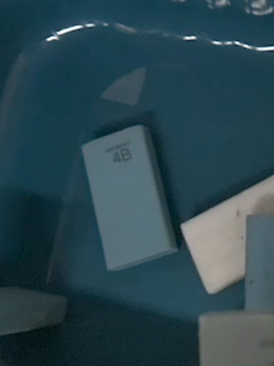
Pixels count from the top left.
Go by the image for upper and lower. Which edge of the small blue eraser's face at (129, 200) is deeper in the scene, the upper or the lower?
Upper
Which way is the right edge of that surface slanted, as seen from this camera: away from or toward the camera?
Toward
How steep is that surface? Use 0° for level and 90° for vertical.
1°
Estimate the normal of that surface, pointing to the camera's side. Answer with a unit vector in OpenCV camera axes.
x=-0.36, y=-0.18, z=-0.91
